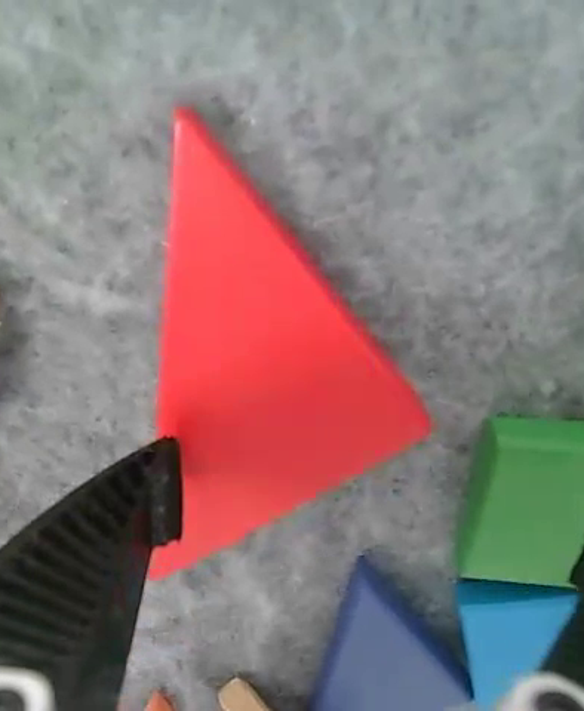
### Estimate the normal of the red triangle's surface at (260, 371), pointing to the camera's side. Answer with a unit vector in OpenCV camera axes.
(-0.04, 0.49, -0.87)

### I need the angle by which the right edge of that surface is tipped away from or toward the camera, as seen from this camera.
Toward by 5 degrees

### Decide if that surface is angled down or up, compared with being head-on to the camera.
Down

